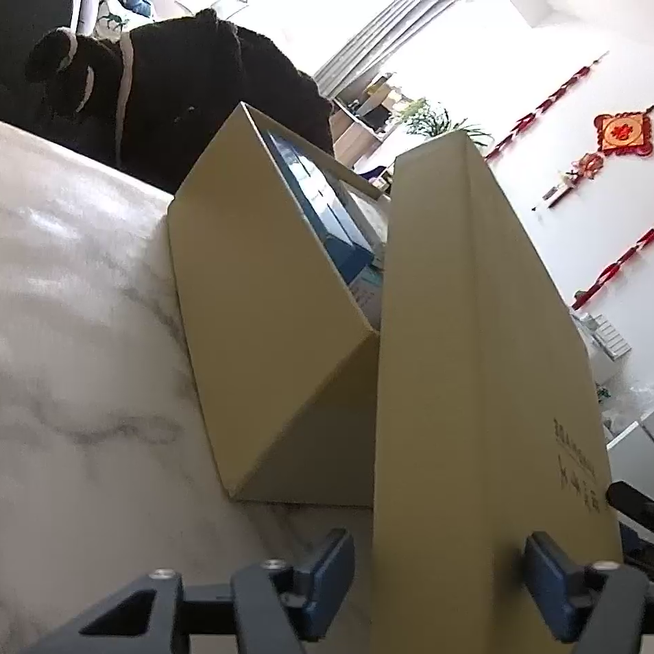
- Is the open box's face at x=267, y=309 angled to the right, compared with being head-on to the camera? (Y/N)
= N
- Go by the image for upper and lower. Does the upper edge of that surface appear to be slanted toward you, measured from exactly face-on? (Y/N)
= N
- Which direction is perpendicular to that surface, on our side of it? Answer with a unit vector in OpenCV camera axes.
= x=-0.72, y=-0.29, z=-0.63
